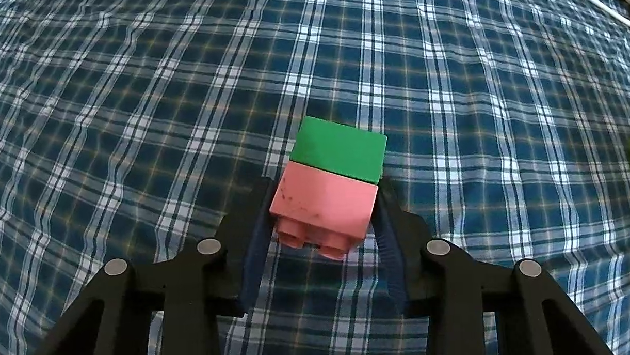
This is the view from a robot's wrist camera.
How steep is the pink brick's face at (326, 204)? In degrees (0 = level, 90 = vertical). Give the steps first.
Normal (right, down, forward): [0.01, -0.37, -0.93]
Up: [0.04, -0.38, -0.93]
Result: 2 degrees

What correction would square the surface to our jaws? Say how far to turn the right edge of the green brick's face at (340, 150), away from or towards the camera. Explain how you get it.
Normal (right, down, forward): [-0.01, -0.36, -0.93]
Line between the fingertips: [1.00, 0.01, -0.01]
Result: turn it 1 degree away from the camera

